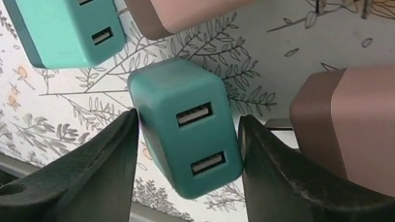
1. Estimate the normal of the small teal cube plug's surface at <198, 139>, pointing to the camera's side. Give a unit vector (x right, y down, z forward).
x=0.25, y=0.30, z=-0.92
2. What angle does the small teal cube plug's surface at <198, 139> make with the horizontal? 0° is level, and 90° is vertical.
51 degrees
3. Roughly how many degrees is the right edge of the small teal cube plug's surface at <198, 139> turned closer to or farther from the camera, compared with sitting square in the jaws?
farther from the camera by 14 degrees
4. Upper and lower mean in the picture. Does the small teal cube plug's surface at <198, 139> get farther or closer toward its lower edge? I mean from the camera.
farther
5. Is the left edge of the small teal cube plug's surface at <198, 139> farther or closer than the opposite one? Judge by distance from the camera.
closer
